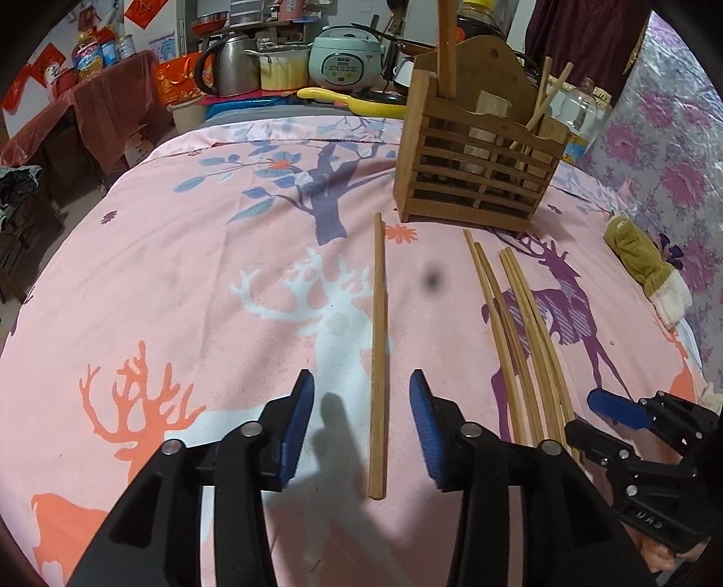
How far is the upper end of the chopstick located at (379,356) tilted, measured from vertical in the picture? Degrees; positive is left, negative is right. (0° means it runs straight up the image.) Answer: 0
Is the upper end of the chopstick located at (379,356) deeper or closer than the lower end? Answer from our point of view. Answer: deeper
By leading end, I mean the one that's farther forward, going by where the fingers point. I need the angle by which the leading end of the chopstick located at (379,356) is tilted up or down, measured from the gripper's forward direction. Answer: 37 deg up
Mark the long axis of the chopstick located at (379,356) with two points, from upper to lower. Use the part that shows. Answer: (379,212) and (377,499)
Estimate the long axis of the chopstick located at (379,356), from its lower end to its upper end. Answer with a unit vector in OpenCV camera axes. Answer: [0.04, -0.76, 0.65]
